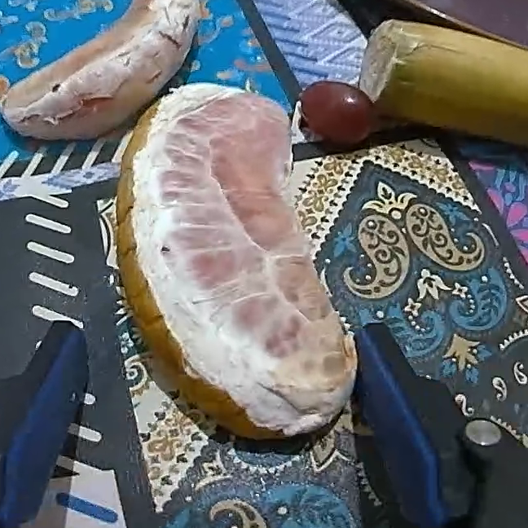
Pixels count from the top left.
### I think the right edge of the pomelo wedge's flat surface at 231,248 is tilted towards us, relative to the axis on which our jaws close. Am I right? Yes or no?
No.

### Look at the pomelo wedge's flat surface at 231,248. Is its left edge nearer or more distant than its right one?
Nearer.

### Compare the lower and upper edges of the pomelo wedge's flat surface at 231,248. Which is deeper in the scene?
The upper edge.

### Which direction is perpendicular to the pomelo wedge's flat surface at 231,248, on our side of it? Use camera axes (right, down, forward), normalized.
x=0.32, y=-0.50, z=-0.81

